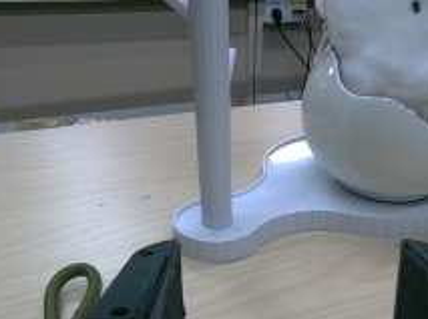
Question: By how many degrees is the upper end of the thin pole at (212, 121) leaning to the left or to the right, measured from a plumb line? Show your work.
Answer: Ends: upper (207, 0); lower (216, 227)
Axis, lower to upper (right, down, forward): [-0.03, -0.92, -0.39]
Up: [-0.02, -0.93, -0.37]
Result: 0°.

